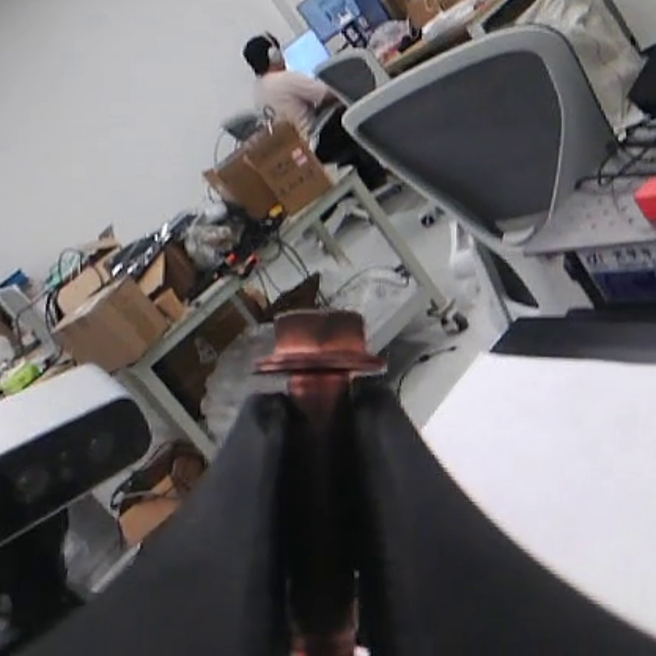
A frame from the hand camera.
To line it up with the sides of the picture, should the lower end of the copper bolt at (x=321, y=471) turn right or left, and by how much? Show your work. Ends: lower (x=318, y=655); upper (x=323, y=310)
Result: Turn it right by 1 degree
